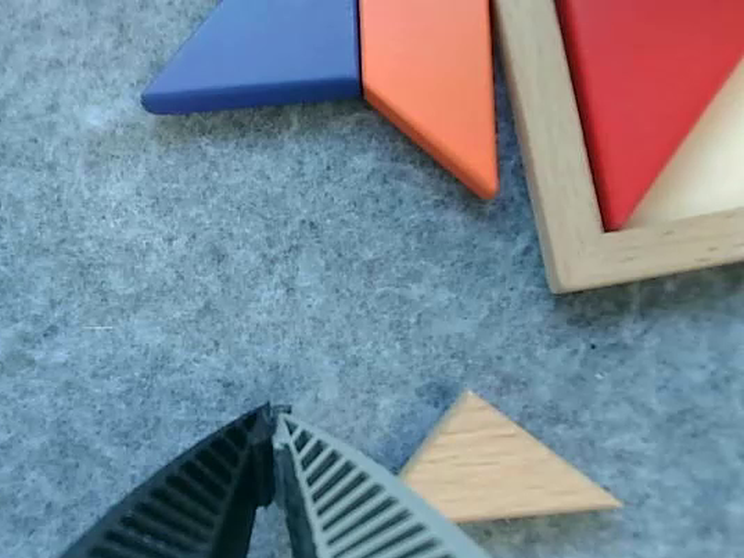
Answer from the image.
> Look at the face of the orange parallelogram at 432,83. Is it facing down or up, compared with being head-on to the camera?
Up
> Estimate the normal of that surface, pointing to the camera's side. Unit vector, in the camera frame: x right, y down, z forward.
(-0.03, -0.13, -0.99)
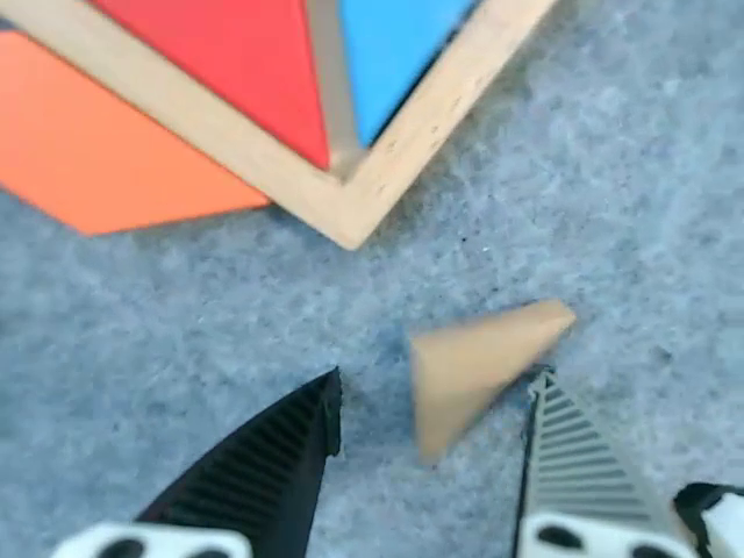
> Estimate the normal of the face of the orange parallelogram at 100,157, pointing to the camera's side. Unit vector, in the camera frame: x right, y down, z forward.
(0.03, 0.43, -0.90)
